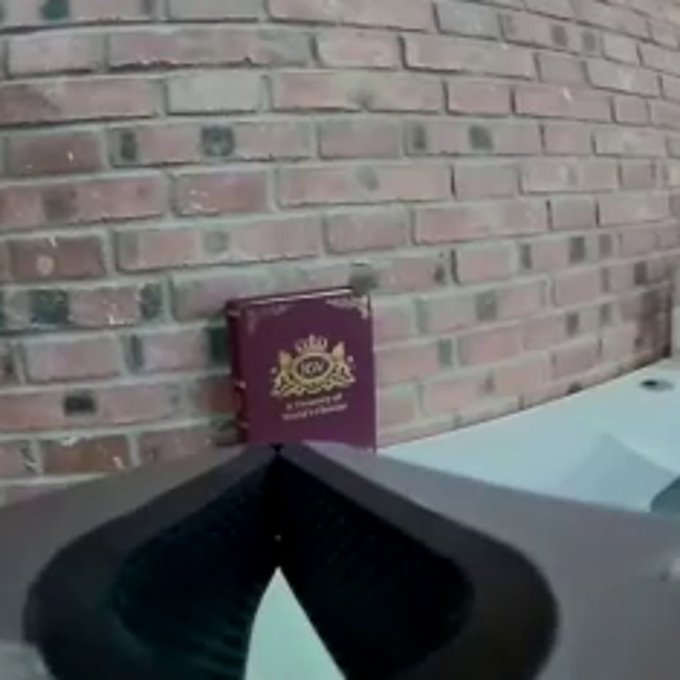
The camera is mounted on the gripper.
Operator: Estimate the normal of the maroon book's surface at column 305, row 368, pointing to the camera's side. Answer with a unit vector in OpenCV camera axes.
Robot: x=0.40, y=0.22, z=-0.89
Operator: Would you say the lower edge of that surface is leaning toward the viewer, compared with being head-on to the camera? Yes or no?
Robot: no
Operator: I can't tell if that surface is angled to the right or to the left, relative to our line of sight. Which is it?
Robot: right
